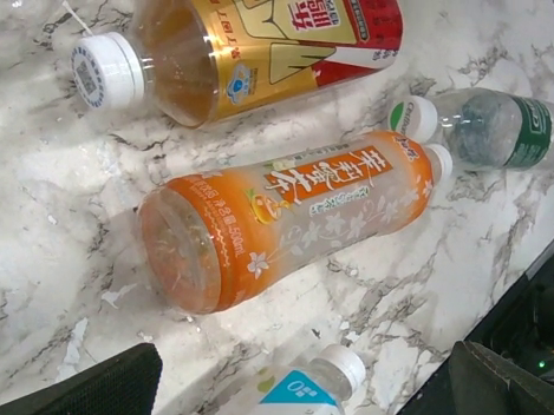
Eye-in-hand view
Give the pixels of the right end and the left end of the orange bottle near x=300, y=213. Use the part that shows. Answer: x=450, y=157 and x=150, y=269
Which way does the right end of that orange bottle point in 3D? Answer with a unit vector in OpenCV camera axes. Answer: x=0.75, y=-0.27, z=0.61
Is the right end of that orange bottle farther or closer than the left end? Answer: farther
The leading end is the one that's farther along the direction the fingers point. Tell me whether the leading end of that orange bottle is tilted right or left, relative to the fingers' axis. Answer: right
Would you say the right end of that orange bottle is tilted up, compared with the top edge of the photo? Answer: yes
